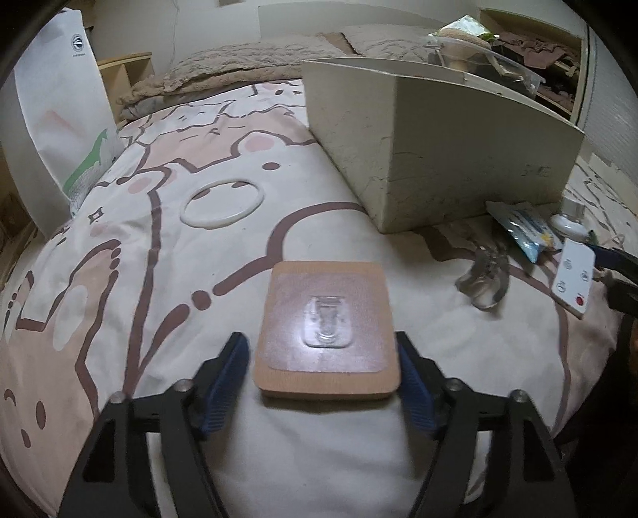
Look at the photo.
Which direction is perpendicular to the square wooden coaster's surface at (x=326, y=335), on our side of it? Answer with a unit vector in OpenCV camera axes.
x=-0.03, y=-0.69, z=-0.73

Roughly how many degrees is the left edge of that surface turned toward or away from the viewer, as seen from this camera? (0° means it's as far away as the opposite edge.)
0°.

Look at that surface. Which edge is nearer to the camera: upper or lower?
Lower.

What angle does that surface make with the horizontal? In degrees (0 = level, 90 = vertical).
2°.

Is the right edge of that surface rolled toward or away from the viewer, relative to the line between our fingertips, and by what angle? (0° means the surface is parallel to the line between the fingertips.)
Toward by 3°.

